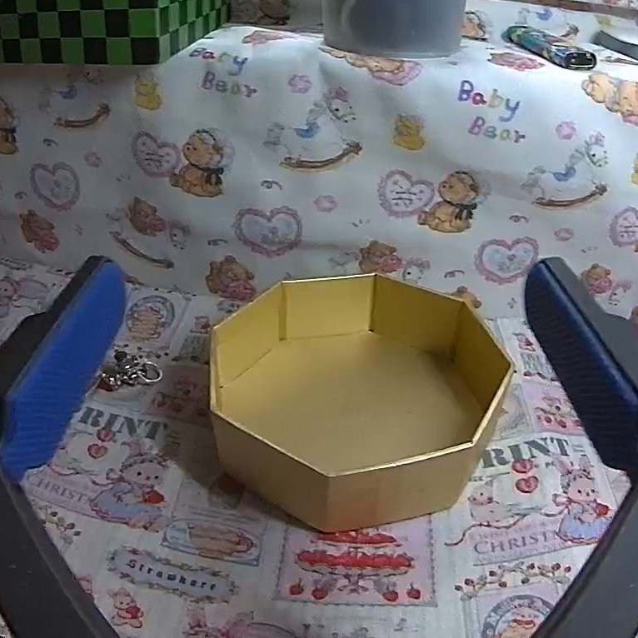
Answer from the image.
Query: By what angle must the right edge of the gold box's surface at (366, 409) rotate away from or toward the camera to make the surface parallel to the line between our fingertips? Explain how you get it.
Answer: Normal (right, down, forward): [0.02, -0.78, -0.62]
Line between the fingertips: [1.00, 0.00, -0.01]
Result: turn it toward the camera by 2°
